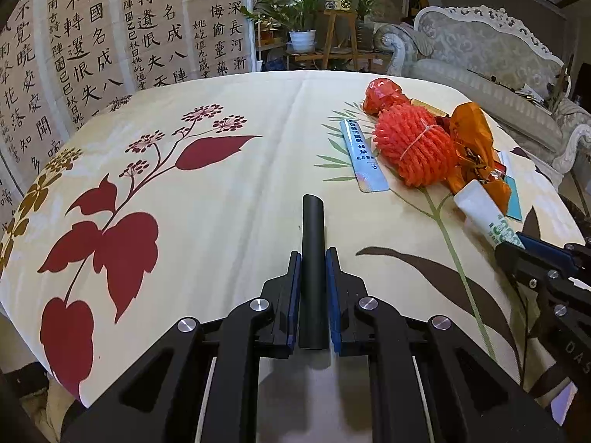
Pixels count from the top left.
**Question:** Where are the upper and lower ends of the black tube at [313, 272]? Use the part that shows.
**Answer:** [312, 194] and [314, 349]

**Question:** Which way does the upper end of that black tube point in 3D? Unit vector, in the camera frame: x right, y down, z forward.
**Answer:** [0.04, -0.79, 0.61]

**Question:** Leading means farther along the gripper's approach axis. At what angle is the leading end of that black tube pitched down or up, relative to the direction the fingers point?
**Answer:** Up by 32°.

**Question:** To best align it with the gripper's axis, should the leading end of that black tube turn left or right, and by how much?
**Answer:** 0°.

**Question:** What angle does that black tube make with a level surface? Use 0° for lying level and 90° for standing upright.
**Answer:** 2°.

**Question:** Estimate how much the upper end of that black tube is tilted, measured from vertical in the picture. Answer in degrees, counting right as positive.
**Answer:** -1

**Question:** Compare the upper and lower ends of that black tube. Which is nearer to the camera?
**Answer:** Lower.

